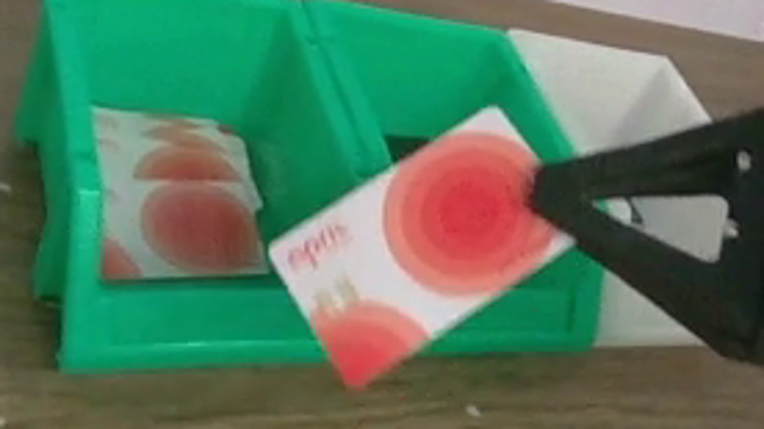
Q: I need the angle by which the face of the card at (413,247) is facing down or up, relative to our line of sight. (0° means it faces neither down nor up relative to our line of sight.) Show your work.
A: Normal (right, down, forward): x=-0.19, y=-0.30, z=-0.93
Result: up by 16 degrees
